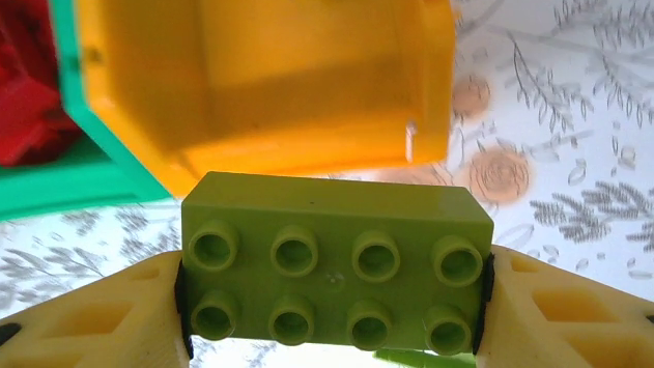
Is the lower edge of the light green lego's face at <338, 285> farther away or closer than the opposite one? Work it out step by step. Normal (right, down, forward): [-0.02, 0.36, -0.93]
Result: farther away
